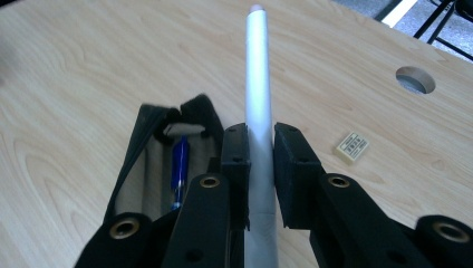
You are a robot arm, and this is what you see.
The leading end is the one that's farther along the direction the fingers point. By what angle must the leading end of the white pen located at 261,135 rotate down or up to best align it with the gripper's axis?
Turn it 51 degrees down
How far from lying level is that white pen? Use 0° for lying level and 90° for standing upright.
9 degrees
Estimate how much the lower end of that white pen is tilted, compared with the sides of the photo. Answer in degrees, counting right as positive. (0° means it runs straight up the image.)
2
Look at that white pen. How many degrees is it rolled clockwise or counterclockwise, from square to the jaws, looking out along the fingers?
0 degrees
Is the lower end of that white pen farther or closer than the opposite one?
Closer
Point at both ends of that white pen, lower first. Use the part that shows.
265,267 and 256,4
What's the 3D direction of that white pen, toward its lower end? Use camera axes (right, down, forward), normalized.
(0.00, 0.93, -0.36)
